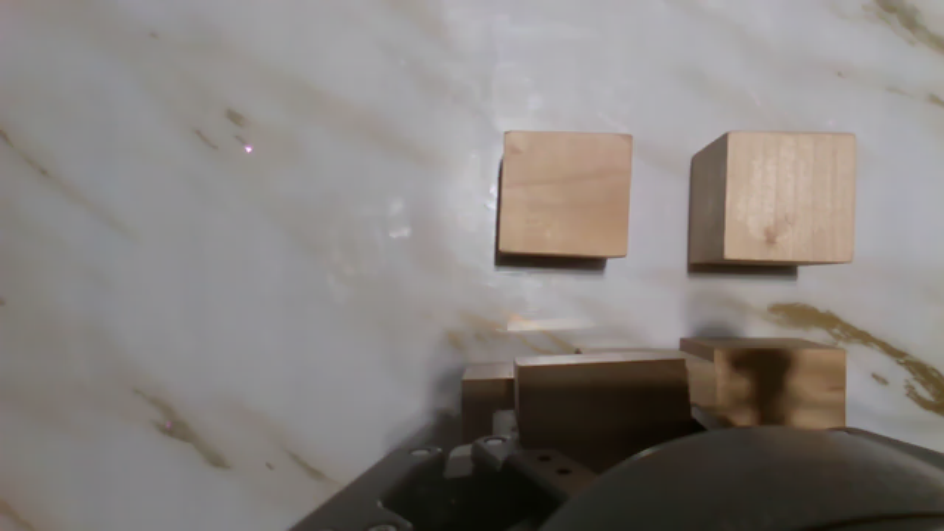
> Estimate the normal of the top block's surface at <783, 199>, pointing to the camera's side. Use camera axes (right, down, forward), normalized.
x=-0.06, y=-0.04, z=-1.00
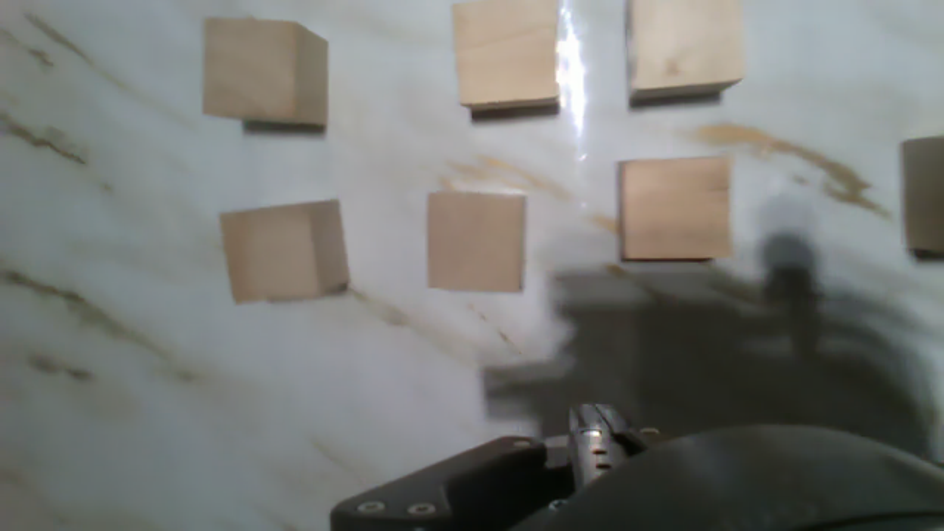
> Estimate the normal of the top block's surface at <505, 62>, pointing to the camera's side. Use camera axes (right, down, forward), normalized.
x=-0.15, y=0.13, z=-0.98
